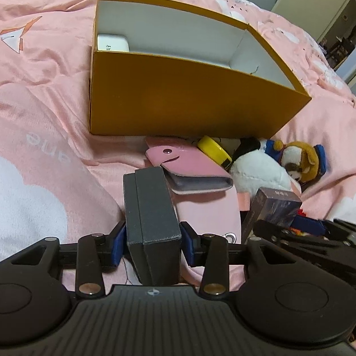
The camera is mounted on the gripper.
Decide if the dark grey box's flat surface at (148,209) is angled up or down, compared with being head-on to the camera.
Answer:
Up
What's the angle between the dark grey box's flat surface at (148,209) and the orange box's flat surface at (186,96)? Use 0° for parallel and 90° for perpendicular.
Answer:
61°
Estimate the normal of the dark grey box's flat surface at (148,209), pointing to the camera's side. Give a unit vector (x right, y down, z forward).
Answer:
(-0.03, -0.79, -0.61)
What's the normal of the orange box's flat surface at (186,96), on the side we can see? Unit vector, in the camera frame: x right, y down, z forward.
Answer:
(0.21, 0.90, -0.39)
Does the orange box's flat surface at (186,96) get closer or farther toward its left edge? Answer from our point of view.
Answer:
Closer
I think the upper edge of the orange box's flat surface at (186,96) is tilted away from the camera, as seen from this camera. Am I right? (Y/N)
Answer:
N
